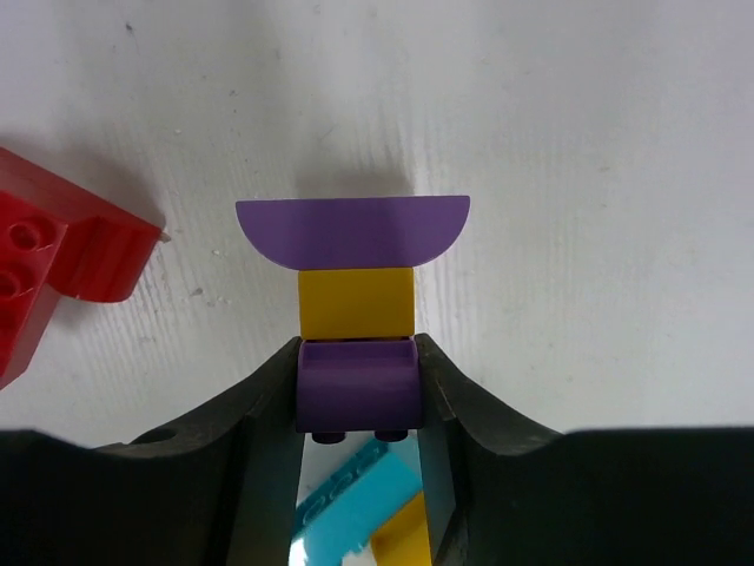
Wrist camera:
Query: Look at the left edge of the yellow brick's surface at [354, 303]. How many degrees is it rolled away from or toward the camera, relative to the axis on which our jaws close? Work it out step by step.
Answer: Normal (right, down, forward): x=0.05, y=0.10, z=-0.99
Line between the fingertips: x=1.00, y=-0.01, z=-0.01
Result: toward by 3 degrees
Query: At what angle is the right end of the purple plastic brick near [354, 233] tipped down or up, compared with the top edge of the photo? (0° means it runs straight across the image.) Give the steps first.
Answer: Ends: right [469, 231]; left [237, 235]
Result: up by 1 degree
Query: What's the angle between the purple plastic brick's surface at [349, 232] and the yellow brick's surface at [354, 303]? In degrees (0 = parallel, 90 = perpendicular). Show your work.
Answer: Normal (right, down, forward): x=0.05, y=0.09, z=-0.99
Other normal: x=0.05, y=0.10, z=-0.99
Result: 1 degree
